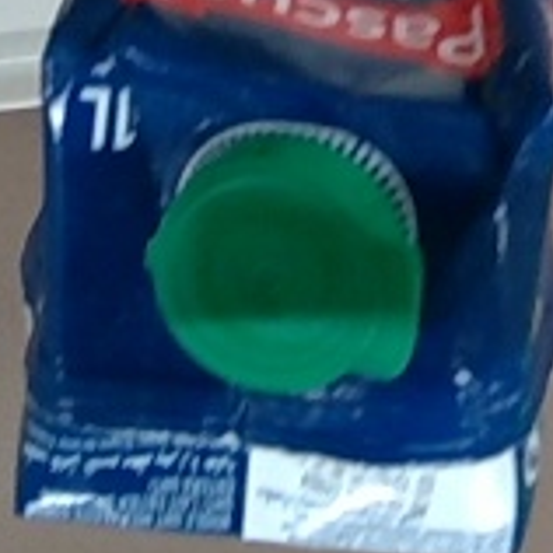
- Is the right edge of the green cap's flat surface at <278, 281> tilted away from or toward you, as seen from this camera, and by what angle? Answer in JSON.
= {"direction": "toward", "degrees": 11}
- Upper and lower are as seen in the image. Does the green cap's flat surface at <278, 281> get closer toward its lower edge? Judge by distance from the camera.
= no
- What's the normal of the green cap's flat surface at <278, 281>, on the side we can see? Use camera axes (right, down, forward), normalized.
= x=-0.17, y=0.43, z=-0.89
